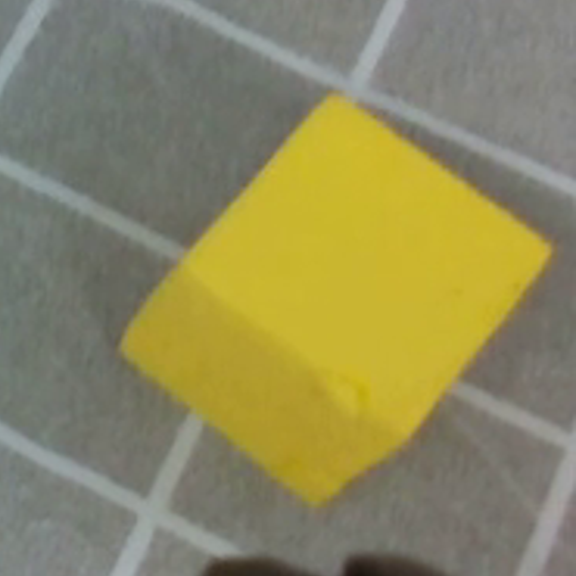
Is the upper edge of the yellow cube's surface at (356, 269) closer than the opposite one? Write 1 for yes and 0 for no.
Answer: 0
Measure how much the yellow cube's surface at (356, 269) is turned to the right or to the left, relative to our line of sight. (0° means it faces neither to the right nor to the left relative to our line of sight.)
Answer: 20° right.
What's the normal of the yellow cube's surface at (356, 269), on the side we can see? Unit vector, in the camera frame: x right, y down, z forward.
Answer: x=0.30, y=-0.36, z=-0.89
